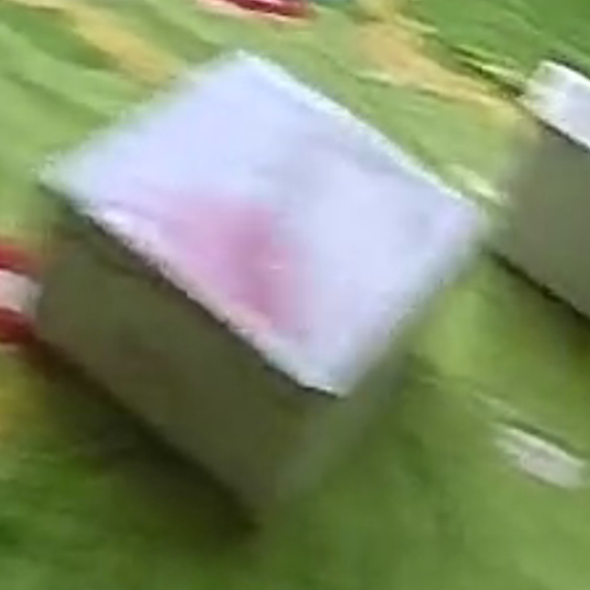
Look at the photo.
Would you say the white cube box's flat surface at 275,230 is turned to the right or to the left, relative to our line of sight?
To the right
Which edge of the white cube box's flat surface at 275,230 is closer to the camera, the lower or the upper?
The lower edge
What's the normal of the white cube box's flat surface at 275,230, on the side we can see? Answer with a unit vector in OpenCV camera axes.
(0.38, -0.72, -0.58)
